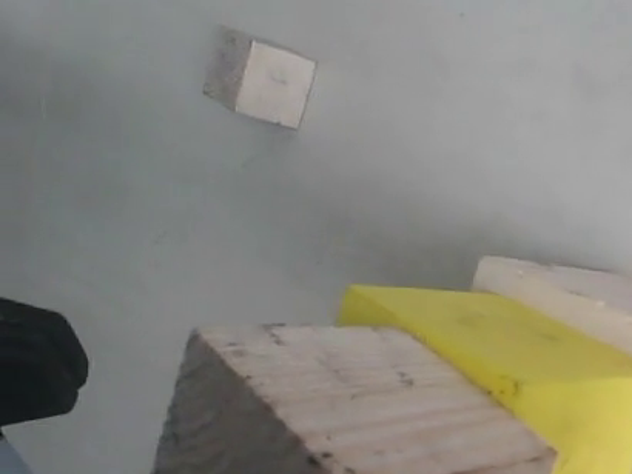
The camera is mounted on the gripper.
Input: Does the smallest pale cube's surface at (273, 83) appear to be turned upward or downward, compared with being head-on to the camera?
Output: downward
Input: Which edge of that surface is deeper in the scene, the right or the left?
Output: the right edge
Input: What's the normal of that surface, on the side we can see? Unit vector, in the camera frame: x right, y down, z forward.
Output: (0.49, 0.36, -0.79)
